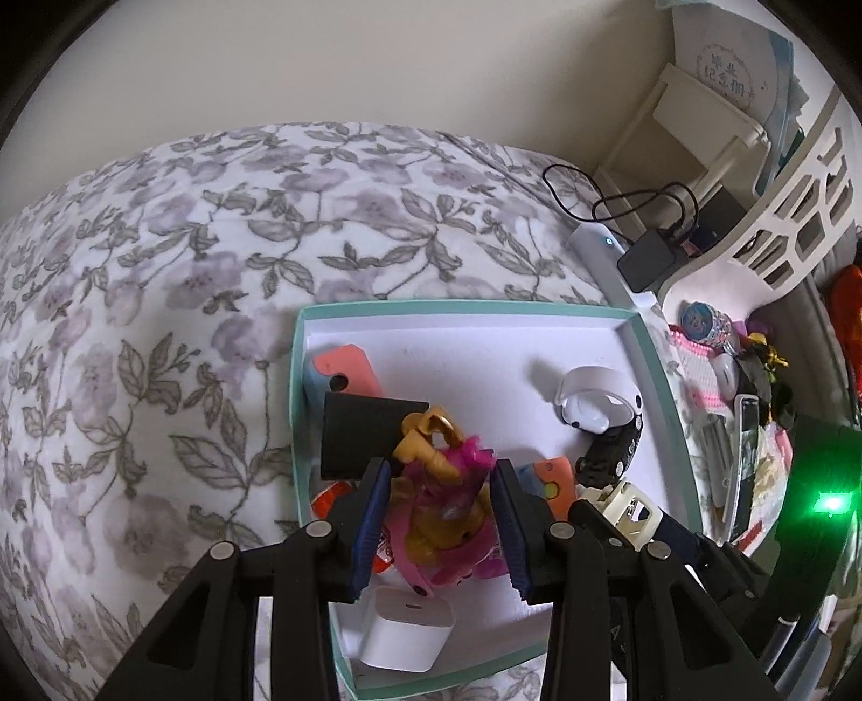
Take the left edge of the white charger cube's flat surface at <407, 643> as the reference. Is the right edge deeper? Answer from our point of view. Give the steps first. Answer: Normal (right, down, forward): (0.16, -0.02, -0.99)
Result: Yes
